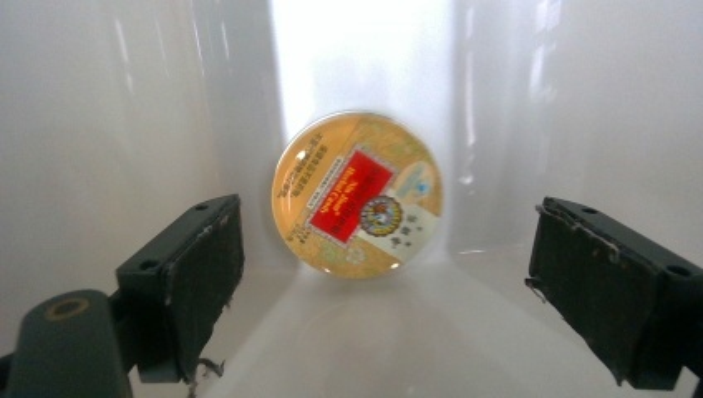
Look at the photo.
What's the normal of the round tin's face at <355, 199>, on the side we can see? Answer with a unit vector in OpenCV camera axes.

[0.03, 0.30, -0.95]

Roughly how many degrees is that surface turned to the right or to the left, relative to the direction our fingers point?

1° right

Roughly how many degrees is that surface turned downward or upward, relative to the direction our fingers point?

0°

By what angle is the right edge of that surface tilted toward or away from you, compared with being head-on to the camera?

2° away

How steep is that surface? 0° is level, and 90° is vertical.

2°

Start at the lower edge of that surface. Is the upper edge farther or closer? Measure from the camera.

Closer

